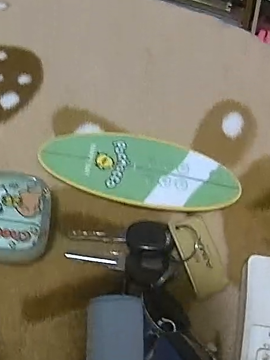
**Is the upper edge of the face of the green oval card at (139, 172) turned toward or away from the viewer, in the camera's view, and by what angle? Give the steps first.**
Normal (right, down, forward): (0.07, -0.52, -0.85)
Result: away by 33 degrees

